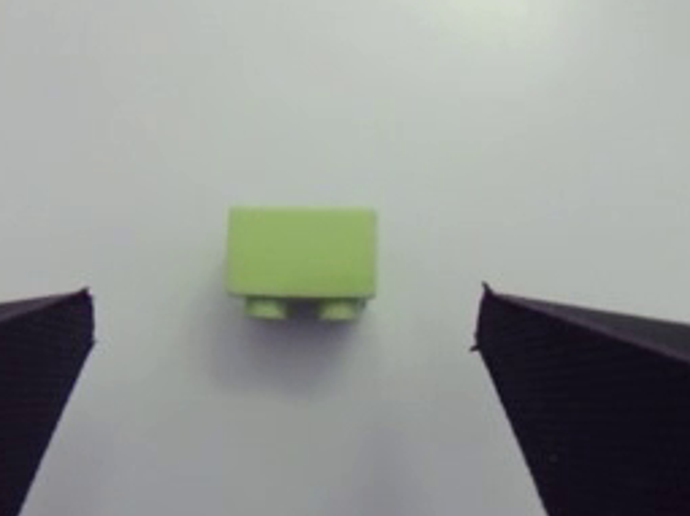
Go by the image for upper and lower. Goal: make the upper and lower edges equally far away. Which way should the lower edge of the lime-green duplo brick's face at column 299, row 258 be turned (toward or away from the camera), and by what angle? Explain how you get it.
Normal (right, down, forward): [0.05, -0.11, -0.99]
Result: Turn it away from the camera by 6°
